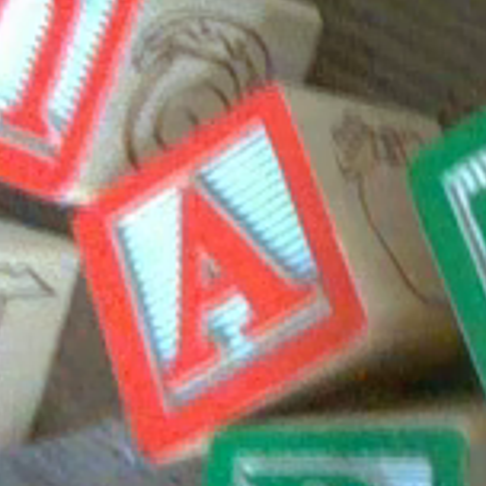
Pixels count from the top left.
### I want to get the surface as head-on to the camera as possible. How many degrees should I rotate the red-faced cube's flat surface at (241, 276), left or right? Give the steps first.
Normal (right, down, forward): [-0.66, -0.03, -0.75]
Result: turn it right by 41°

